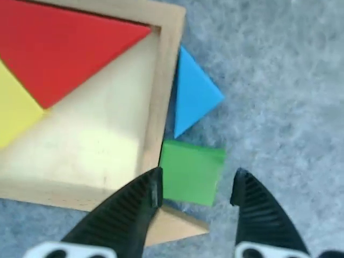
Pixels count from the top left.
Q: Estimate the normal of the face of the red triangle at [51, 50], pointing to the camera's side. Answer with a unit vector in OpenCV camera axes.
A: (-0.03, 0.30, -0.95)
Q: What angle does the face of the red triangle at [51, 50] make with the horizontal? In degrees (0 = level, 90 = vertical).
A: 1 degree
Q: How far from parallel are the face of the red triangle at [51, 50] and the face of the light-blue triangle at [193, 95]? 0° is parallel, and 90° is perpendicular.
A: 1 degree
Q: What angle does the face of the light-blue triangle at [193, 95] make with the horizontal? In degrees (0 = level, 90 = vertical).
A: 1 degree
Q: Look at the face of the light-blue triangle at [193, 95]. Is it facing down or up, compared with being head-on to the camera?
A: down
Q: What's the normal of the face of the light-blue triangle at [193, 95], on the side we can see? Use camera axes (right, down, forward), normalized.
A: (-0.05, 0.31, -0.95)
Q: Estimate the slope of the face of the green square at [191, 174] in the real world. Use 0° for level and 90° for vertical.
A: 2 degrees
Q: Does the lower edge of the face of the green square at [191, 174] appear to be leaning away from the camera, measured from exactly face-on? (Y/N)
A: Y
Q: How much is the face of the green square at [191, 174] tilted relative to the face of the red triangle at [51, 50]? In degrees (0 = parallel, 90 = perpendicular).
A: 2 degrees
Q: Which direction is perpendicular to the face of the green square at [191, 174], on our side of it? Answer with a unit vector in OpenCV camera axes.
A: (-0.06, 0.33, -0.94)
